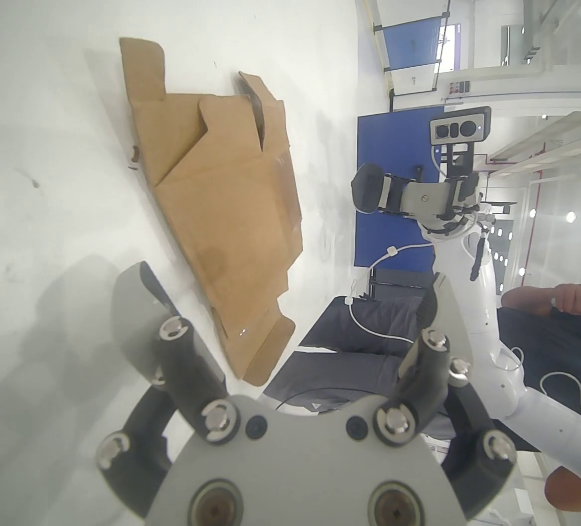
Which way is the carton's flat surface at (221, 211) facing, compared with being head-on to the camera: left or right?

Right

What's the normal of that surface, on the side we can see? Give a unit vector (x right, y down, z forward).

(0.84, 0.14, -0.53)

